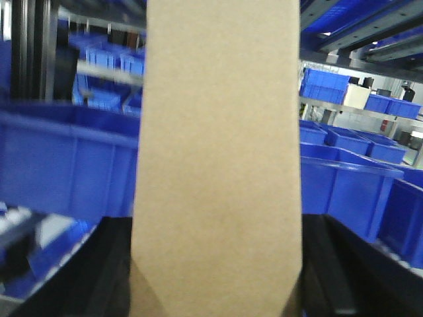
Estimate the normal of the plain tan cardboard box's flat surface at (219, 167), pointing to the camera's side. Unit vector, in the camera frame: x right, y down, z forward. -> (-0.01, 0.00, -1.00)
